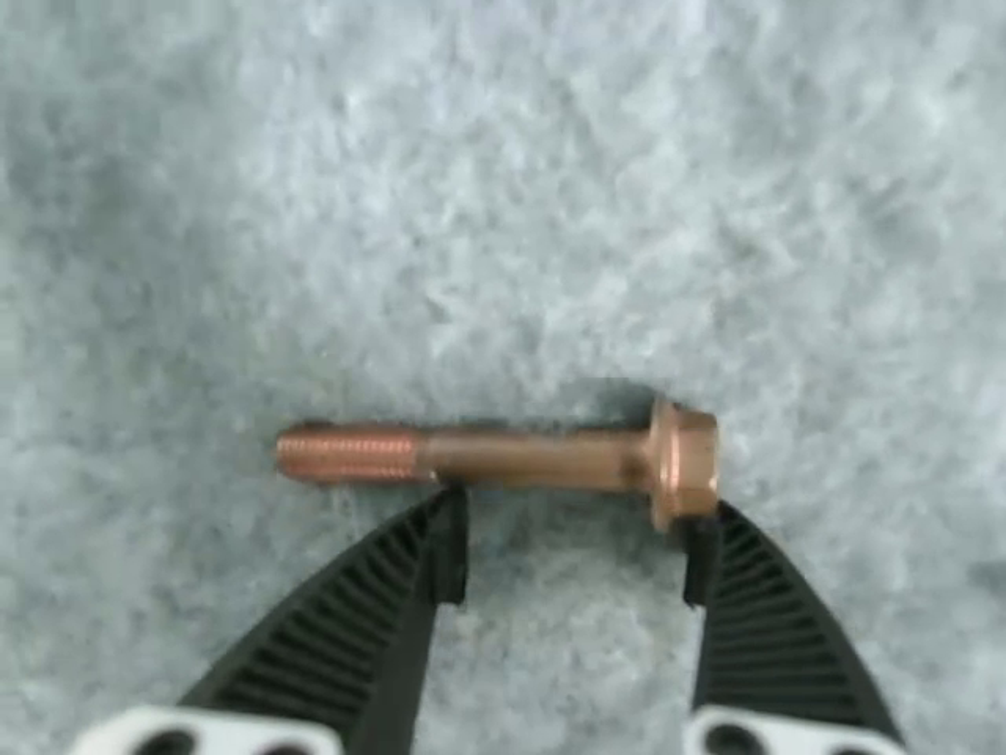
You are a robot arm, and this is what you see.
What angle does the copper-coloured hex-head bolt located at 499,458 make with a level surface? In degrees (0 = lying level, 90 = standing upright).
4 degrees
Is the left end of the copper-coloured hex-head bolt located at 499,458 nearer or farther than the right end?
Farther
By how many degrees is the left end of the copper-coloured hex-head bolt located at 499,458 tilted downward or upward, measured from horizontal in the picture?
3 degrees up
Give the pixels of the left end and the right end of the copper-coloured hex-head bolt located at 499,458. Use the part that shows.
276,449 and 717,468
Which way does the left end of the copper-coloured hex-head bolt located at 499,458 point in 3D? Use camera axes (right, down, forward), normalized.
x=-0.96, y=-0.01, z=0.27
